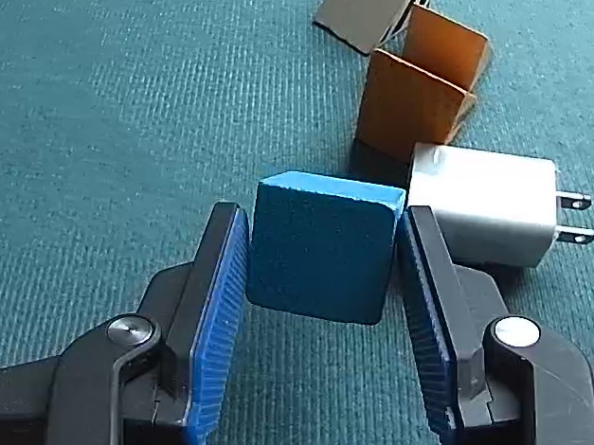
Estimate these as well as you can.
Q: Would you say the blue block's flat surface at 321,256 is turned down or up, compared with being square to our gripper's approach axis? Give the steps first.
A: Normal (right, down, forward): [-0.21, 0.31, -0.93]
Fingers: [0.02, -0.51, 0.86]
Result: up
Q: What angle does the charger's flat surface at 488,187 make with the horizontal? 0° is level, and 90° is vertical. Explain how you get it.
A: Normal (right, down, forward): [-0.02, -0.51, -0.86]
Up: [0.05, -0.50, -0.87]
Result: 4°
